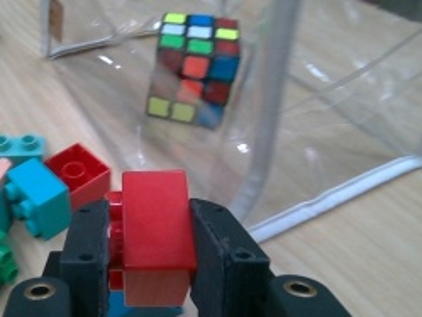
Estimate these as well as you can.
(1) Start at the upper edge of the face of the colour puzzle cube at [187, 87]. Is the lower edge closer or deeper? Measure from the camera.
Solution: Deeper
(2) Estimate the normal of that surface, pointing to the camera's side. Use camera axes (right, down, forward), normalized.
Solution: (-0.07, 0.65, -0.76)
